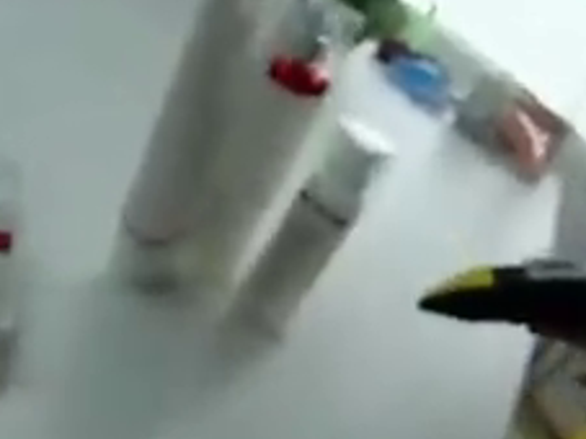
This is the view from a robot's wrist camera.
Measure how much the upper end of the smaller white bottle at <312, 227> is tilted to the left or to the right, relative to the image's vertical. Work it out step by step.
Ends: upper <370, 129>; lower <250, 324>
Result: 32 degrees right
